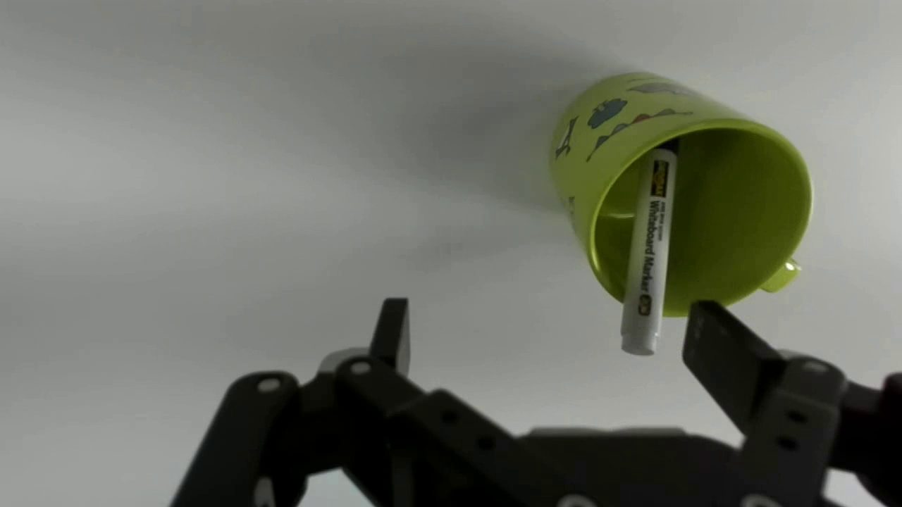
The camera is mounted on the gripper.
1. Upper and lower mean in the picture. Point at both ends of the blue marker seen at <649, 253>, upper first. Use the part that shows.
<662, 148> and <636, 355>
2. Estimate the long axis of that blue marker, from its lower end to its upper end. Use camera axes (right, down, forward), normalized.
(0.26, -0.88, 0.40)
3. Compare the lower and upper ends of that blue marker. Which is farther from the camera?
The upper end.
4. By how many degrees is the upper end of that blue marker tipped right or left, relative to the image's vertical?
7° right.
